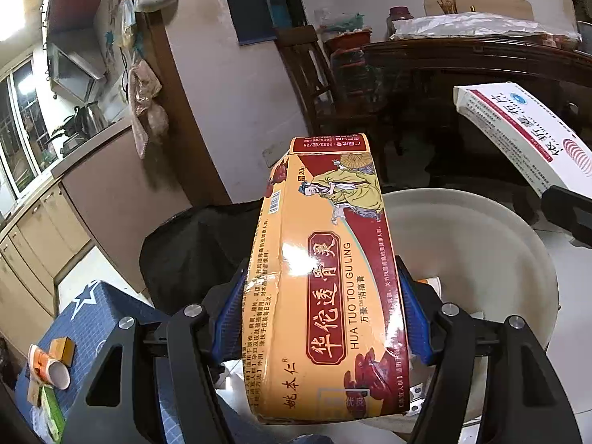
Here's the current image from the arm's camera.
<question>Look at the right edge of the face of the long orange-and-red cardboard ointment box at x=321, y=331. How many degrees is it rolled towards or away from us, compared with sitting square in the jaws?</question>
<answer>Towards by 1°.</answer>
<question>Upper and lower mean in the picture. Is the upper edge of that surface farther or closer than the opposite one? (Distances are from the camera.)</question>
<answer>Farther.</answer>
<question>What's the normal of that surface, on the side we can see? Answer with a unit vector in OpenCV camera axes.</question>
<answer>[-0.08, -0.66, -0.74]</answer>
